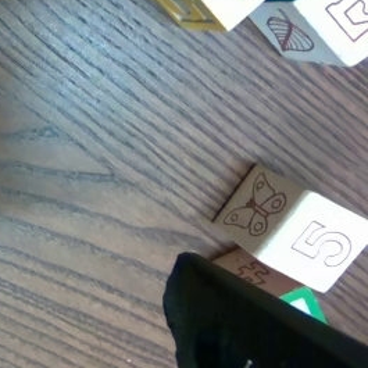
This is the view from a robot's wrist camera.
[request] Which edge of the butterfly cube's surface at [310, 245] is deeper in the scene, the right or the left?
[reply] The right edge
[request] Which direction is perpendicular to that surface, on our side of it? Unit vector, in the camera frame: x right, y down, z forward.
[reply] [0.41, 0.30, -0.86]
